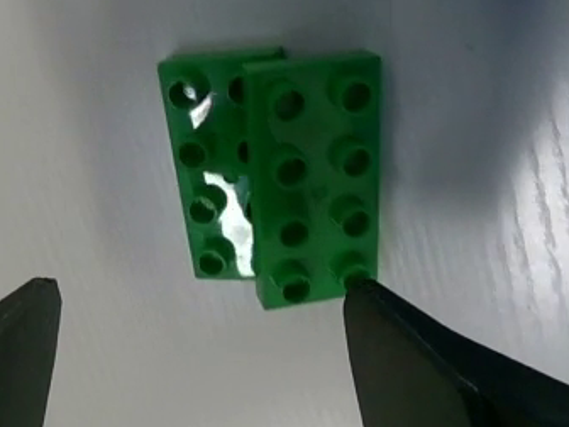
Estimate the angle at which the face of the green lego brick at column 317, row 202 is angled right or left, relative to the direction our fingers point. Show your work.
Normal (right, down, forward): (0.22, 0.40, -0.89)
Fingers: (-0.08, -0.77, 0.63)
Result: Right by 7 deg
